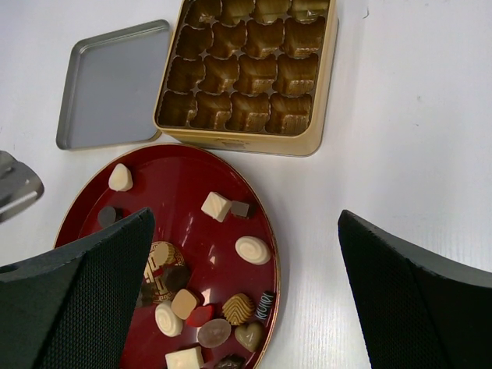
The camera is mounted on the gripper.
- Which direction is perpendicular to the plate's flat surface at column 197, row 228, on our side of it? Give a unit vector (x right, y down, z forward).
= [-0.36, -0.19, -0.91]
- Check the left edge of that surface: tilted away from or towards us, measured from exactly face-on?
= Away from us
